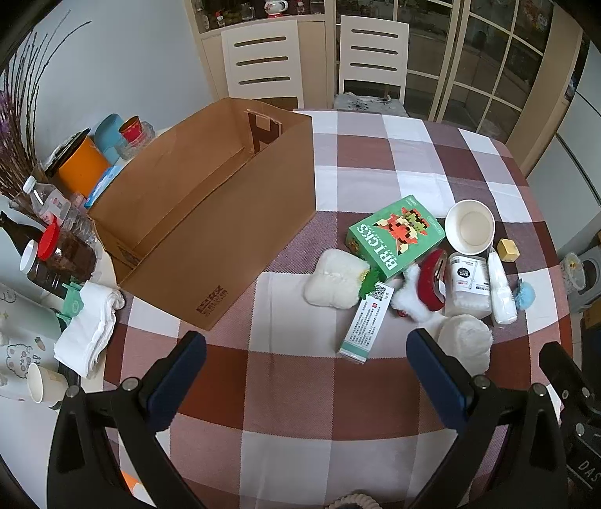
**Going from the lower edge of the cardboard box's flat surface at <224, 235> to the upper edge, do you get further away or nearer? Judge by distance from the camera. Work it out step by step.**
Normal (right, down, forward): [0.76, 0.56, -0.34]
Result: nearer

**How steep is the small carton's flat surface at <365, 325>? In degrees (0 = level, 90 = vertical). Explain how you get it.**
Normal (right, down, forward): [-0.04, -0.43, -0.90]
Up: [-0.08, -0.45, -0.89]
Result: 3 deg

